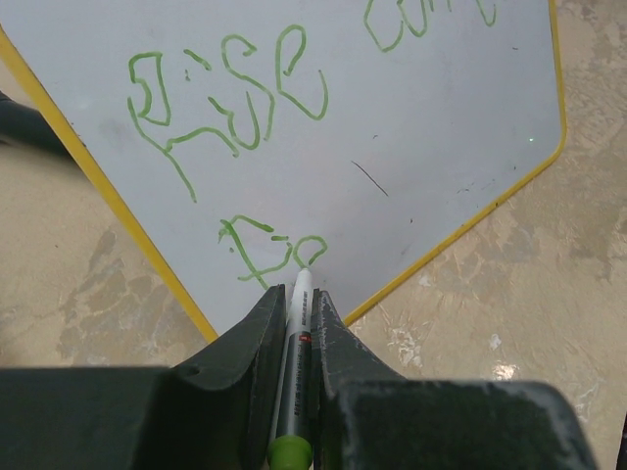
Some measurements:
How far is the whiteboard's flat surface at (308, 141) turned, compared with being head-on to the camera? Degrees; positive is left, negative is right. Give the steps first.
Normal (right, down, forward): x=0.47, y=0.21, z=-0.86
Result: -27
